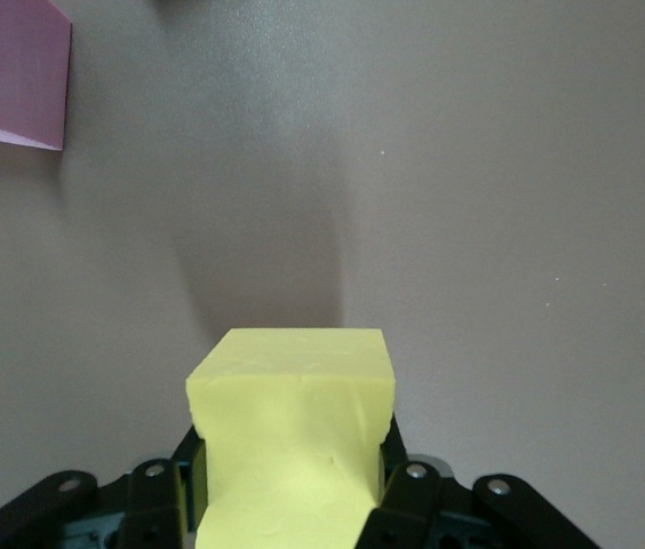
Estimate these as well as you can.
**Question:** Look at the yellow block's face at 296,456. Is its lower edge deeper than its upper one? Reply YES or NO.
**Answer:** YES

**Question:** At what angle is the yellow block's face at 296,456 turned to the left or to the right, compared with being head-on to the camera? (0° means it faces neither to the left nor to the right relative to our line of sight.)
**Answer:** Left by 5°.

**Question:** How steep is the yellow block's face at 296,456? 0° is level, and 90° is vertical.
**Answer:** 5°.

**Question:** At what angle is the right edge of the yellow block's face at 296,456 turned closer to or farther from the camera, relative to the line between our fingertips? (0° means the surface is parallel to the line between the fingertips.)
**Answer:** Closer by 1°.

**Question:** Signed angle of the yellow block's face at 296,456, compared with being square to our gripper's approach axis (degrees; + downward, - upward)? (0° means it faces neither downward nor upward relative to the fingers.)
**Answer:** 4

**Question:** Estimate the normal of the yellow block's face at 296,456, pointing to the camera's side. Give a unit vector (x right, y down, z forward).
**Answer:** x=-0.02, y=0.14, z=-0.99

